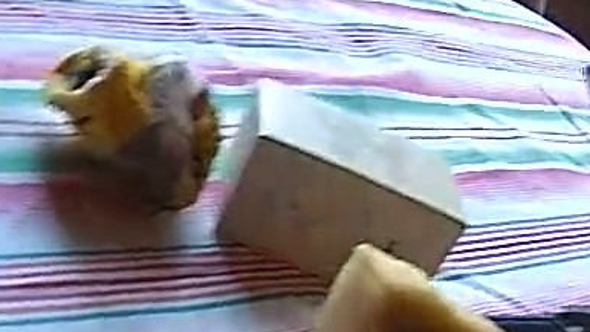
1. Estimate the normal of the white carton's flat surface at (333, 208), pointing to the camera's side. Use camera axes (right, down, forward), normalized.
(0.04, 0.51, -0.86)
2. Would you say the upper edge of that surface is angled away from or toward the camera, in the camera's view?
Toward the camera
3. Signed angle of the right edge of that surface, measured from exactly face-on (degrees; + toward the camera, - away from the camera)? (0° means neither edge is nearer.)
-4
